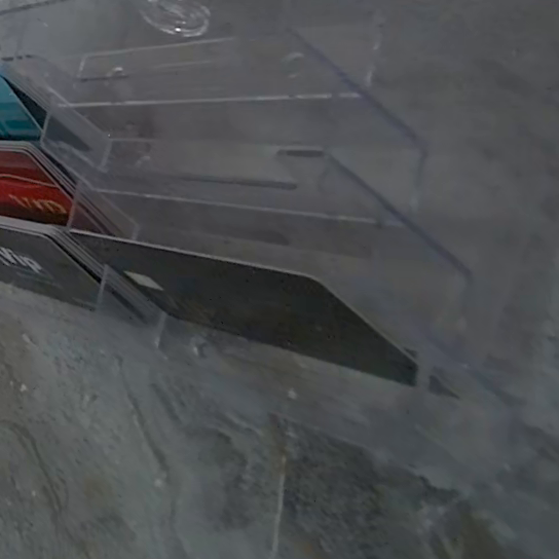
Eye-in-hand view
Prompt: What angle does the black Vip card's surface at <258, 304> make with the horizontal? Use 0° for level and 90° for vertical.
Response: 79°

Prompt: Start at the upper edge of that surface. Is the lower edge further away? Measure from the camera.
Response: yes

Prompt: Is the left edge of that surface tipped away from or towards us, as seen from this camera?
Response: away from us

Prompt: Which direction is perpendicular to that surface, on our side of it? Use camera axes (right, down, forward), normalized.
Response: [-0.38, 0.86, -0.35]

